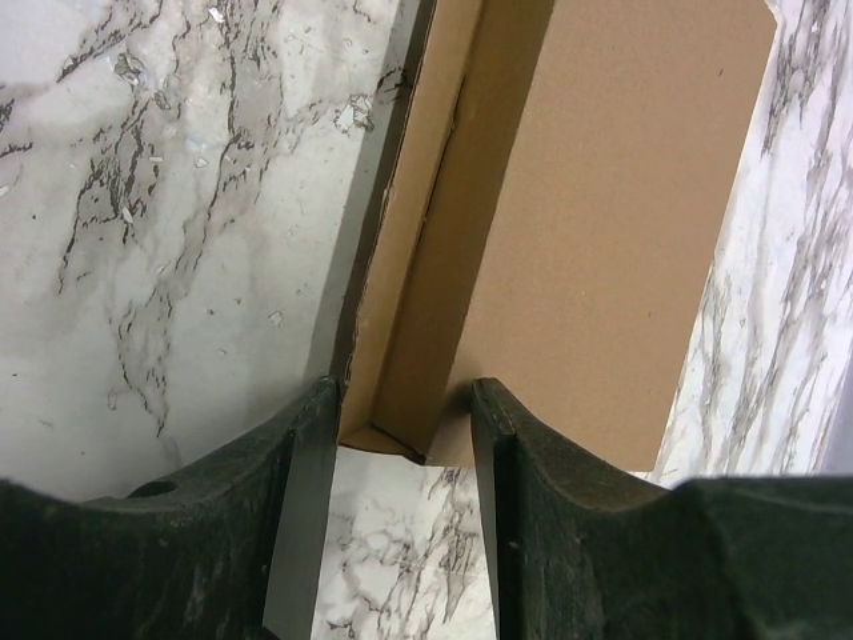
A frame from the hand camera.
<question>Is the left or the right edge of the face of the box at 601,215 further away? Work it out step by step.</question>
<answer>Normal (right, down, forward): (0.58, 0.18, -0.79)
Result: The right edge</answer>
